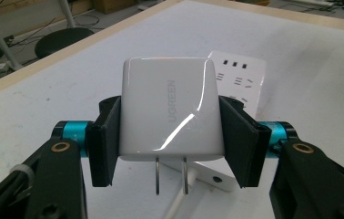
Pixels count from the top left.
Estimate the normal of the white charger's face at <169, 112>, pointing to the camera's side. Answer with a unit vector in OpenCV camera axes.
(0.09, -0.34, -0.94)
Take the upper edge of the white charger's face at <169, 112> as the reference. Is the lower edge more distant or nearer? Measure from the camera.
Nearer.
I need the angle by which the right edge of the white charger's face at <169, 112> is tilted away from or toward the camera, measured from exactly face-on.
5 degrees away from the camera.
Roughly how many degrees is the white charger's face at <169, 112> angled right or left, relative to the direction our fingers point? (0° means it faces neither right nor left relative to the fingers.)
1 degree left.
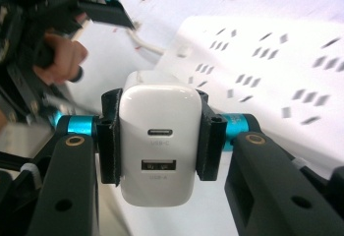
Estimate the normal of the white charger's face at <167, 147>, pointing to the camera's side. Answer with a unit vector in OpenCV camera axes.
(0.14, 0.31, -0.94)
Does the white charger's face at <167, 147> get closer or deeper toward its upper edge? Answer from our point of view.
Closer.
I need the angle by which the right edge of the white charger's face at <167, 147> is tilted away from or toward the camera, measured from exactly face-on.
8 degrees away from the camera.
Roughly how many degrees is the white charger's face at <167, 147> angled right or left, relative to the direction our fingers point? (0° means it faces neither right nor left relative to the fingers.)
1 degree left.
